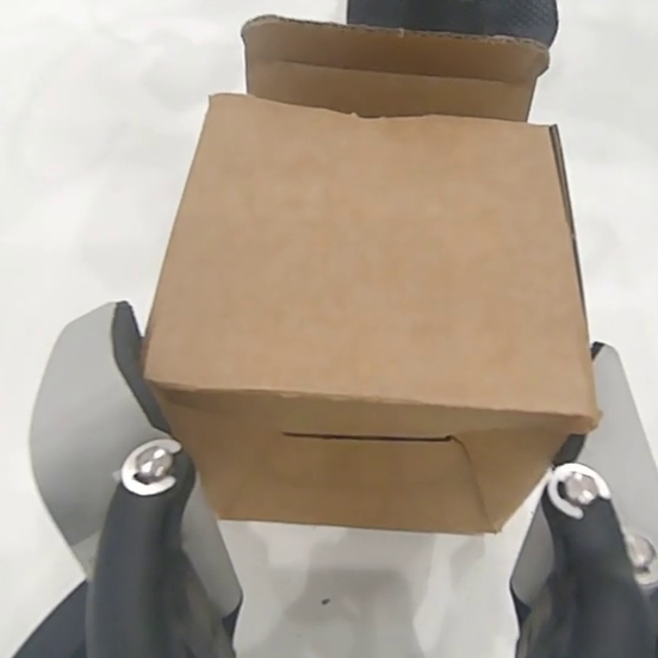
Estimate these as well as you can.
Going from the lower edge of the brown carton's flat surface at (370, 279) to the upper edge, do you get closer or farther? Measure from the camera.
farther
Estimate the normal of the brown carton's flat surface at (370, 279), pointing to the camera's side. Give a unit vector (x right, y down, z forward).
[-0.02, -0.56, -0.83]
